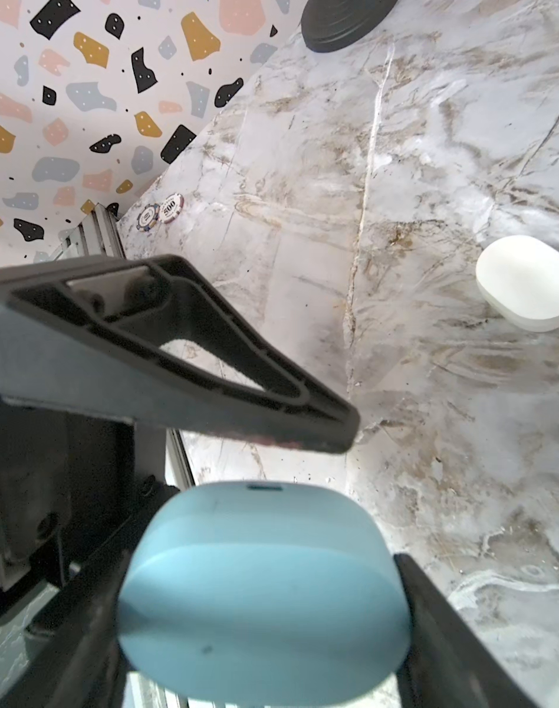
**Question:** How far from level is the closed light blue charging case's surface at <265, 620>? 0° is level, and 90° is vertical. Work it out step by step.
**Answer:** Normal (right, down, forward): x=0.02, y=0.21, z=-0.98
Up: x=-0.48, y=-0.34, z=-0.81
Result: 45°

